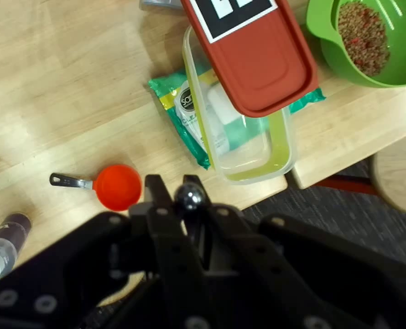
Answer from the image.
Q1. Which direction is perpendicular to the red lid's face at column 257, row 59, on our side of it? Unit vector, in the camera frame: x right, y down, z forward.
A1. x=0.23, y=0.14, z=-0.96

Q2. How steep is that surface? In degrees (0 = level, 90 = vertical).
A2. 6°

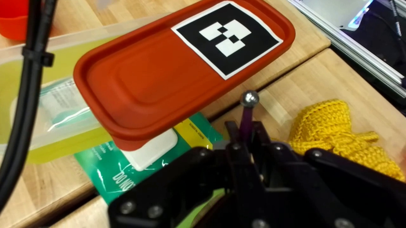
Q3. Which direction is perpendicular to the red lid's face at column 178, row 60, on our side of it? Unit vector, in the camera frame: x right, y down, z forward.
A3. x=0.07, y=-0.50, z=-0.86

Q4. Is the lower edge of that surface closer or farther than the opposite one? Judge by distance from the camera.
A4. closer

